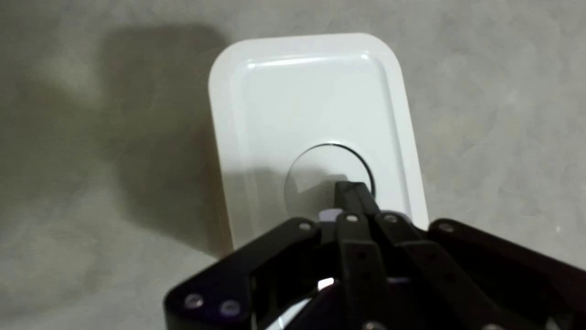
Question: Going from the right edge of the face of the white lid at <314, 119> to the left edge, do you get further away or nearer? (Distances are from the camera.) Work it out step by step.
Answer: Normal (right, down, forward): [0.24, -0.09, -0.97]
Result: nearer

